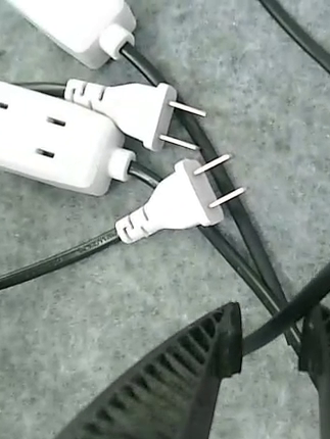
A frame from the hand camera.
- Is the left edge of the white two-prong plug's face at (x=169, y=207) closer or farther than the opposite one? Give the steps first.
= Normal (right, down, forward): (-0.48, 0.27, -0.84)
Result: Farther
